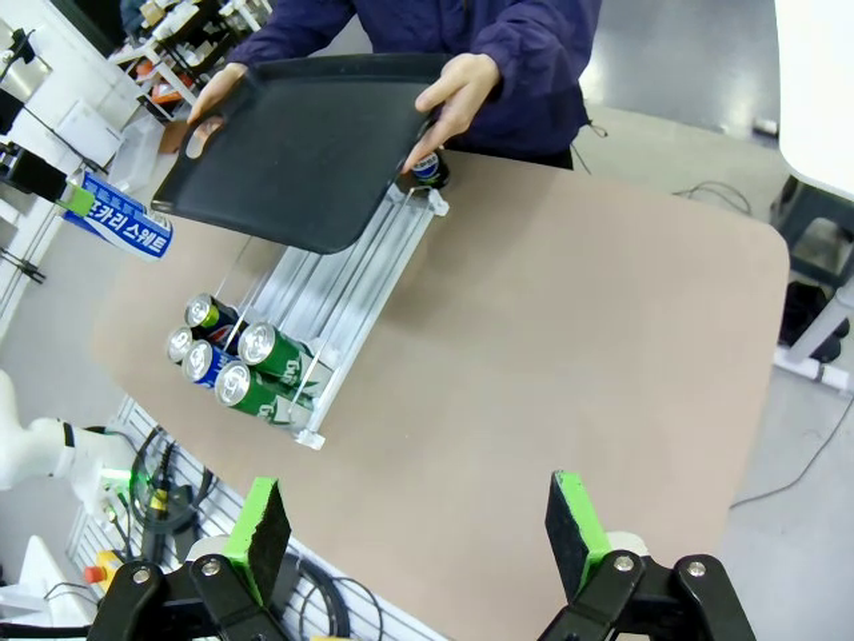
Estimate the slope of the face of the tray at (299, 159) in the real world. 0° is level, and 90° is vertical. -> 2°
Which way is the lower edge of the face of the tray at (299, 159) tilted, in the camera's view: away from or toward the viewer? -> toward the viewer
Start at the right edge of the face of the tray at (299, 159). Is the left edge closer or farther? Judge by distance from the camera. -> farther
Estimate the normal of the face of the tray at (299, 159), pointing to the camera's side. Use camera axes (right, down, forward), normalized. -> x=-0.36, y=-0.37, z=-0.86
